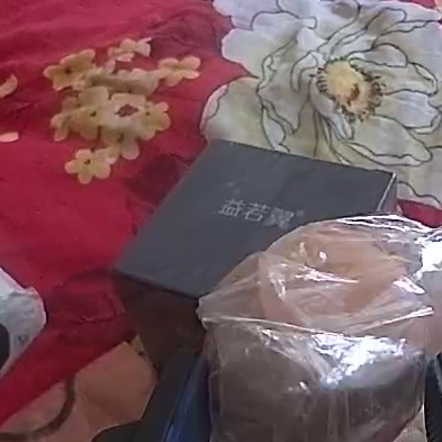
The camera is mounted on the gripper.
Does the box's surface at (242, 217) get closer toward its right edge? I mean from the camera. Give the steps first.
Normal (right, down, forward): [-0.19, -0.70, -0.69]
Result: Yes
